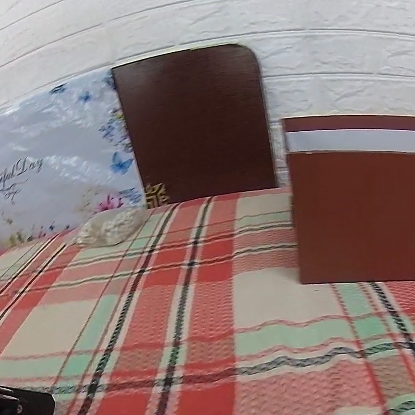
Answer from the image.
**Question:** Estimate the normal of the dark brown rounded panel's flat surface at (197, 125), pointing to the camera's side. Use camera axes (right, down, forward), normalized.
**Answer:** [-0.10, 0.24, -0.97]

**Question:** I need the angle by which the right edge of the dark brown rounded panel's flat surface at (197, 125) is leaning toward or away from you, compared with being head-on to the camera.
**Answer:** Toward by 7 degrees.

